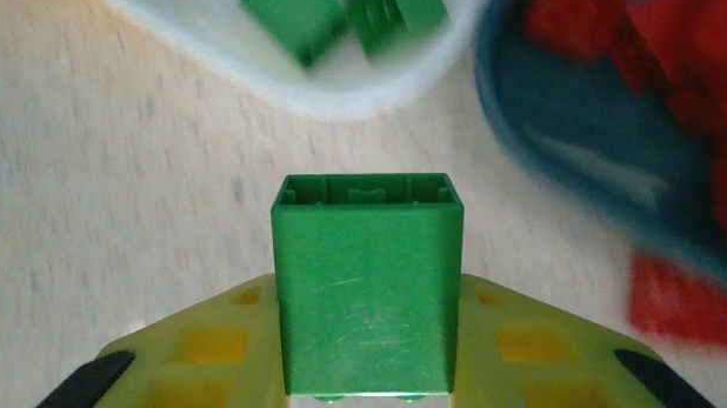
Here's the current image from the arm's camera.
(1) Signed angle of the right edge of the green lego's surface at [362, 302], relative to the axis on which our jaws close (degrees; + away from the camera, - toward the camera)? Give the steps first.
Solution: Normal (right, down, forward): [-0.01, 0.34, -0.94]
Line between the fingertips: [1.00, -0.01, -0.01]
Result: 0
